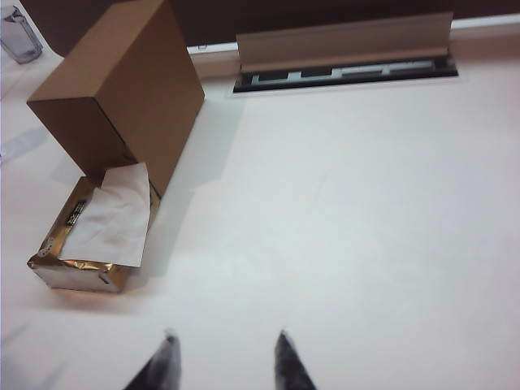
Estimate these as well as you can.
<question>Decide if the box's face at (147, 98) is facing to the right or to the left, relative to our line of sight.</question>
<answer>right</answer>
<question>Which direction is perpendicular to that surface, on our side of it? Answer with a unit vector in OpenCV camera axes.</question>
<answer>x=0.96, y=0.00, z=-0.27</answer>
